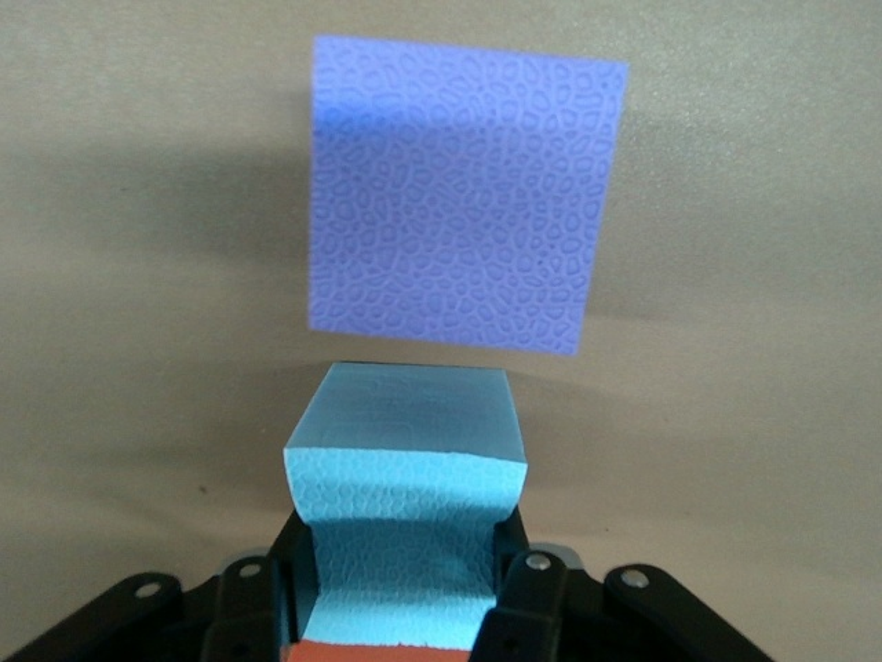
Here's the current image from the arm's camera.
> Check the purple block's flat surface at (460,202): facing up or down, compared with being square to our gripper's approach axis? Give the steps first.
Normal (right, down, forward): [-0.05, 0.32, -0.95]
Fingers: [0.00, -0.11, 0.99]
Result: down
